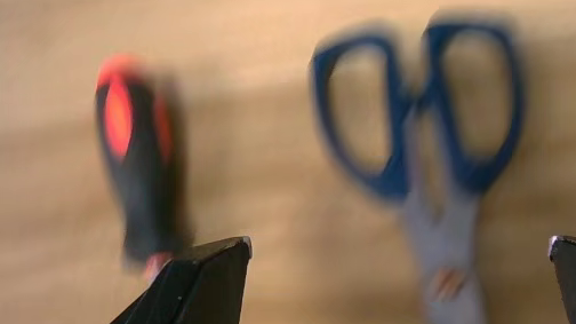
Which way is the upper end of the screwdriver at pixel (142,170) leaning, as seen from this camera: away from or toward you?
away
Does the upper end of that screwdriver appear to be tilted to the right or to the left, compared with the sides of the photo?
left
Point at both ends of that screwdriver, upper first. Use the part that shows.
(120,55) and (163,277)
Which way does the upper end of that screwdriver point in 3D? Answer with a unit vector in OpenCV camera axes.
(-0.23, -0.91, 0.34)
